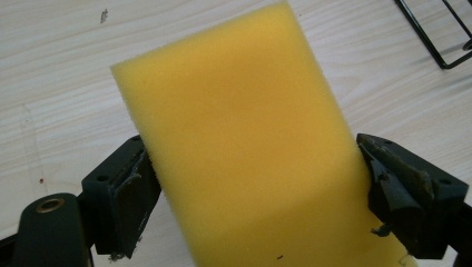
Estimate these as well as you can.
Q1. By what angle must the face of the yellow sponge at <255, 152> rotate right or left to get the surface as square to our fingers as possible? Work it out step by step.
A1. Normal (right, down, forward): (0.09, -0.07, -0.99)
Fingers: (0.00, -0.30, 0.95)
Result: turn it 5° left

